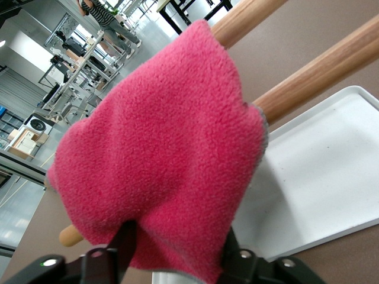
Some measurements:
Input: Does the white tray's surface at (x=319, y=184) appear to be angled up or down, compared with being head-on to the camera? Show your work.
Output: Normal (right, down, forward): x=-0.66, y=-0.54, z=-0.52
Result: up
